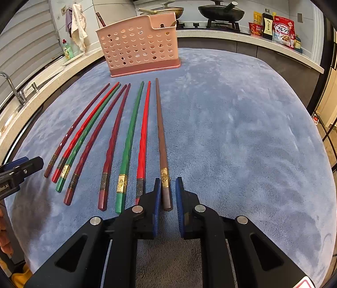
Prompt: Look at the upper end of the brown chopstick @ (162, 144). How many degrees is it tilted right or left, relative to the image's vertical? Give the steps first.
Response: Ends: upper (157, 78); lower (168, 211)
Result: 5 degrees left

